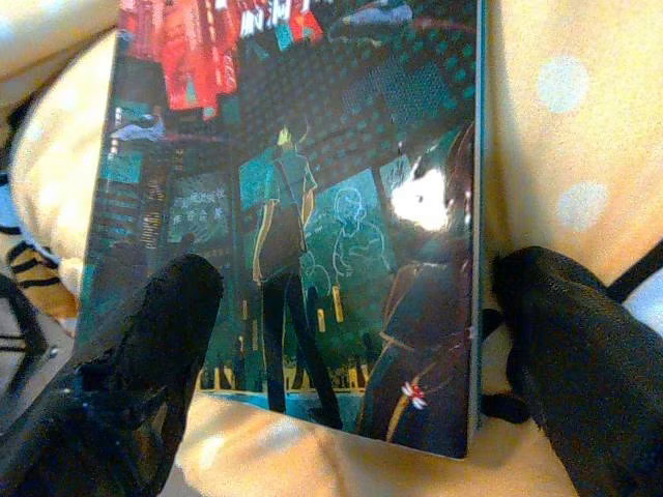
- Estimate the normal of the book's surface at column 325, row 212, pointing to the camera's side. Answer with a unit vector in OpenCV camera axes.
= (-0.60, -0.10, -0.80)
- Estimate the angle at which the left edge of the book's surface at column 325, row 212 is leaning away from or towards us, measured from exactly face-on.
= Away by 38°
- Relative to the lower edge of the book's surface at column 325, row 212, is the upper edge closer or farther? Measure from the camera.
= Farther
